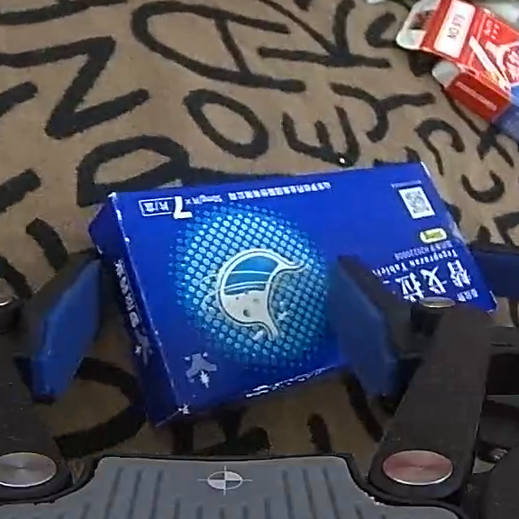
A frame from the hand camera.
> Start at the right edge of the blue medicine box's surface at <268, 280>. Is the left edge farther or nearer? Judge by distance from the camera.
nearer
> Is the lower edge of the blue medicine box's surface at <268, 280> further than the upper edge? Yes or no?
no
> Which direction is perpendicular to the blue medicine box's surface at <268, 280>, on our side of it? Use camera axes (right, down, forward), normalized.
(0.43, -0.44, -0.79)
